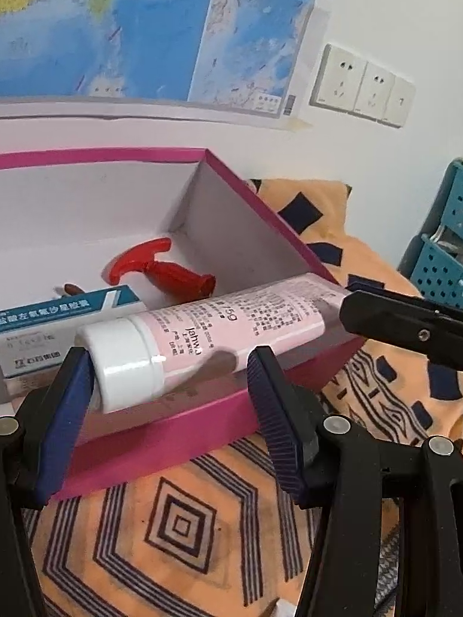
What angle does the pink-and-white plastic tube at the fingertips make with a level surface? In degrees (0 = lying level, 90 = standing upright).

4 degrees

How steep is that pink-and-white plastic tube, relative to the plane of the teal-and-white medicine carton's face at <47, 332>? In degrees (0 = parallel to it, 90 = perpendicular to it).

1 degree

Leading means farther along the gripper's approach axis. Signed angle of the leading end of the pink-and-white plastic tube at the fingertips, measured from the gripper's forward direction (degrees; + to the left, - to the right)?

-59

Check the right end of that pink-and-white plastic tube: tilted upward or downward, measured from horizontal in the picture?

up

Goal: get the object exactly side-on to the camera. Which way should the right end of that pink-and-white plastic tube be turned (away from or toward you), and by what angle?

turn it 41 degrees toward me

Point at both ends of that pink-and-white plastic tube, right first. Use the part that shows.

<345, 290> and <85, 373>

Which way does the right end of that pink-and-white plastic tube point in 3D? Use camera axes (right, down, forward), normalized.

x=0.76, y=-0.21, z=0.62

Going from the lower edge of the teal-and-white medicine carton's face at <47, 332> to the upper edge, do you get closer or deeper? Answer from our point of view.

deeper

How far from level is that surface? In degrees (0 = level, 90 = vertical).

11 degrees

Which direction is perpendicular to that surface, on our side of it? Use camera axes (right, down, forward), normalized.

x=0.27, y=-0.78, z=-0.56

